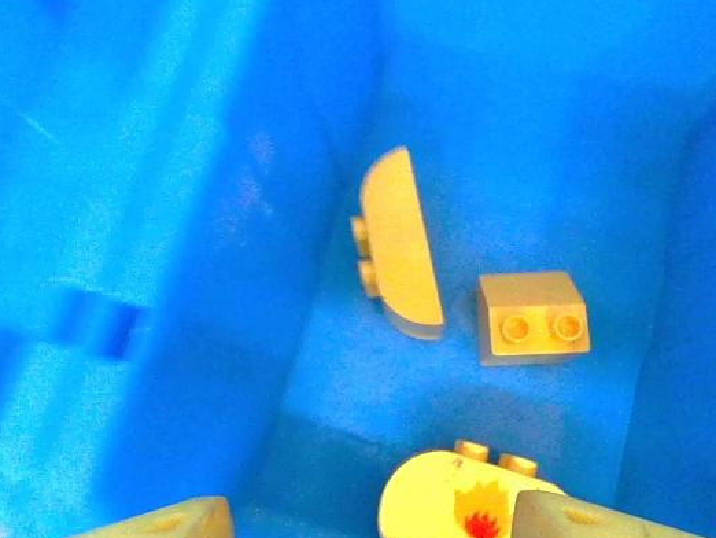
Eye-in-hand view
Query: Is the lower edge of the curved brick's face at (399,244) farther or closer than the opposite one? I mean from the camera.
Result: closer
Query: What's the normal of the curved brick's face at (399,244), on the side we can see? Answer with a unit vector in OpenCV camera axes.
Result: (-0.09, -0.28, -0.95)
